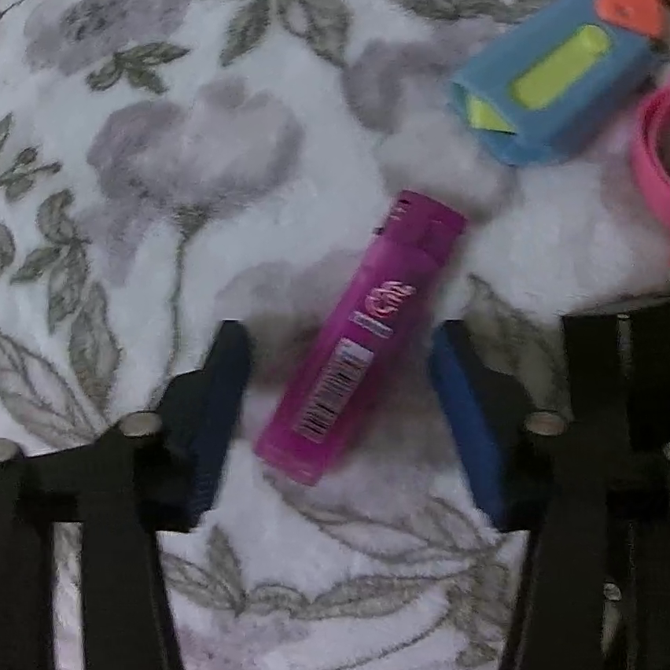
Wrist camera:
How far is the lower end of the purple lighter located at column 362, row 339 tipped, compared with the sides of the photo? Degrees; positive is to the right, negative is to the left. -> -30
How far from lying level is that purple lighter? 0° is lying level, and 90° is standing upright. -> 0 degrees
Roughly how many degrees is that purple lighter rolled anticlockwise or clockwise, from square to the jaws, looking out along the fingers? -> 33 degrees clockwise
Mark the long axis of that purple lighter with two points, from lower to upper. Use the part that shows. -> column 282, row 472 and column 438, row 201
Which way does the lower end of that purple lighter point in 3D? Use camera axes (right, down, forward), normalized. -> x=-0.50, y=0.87, z=0.01
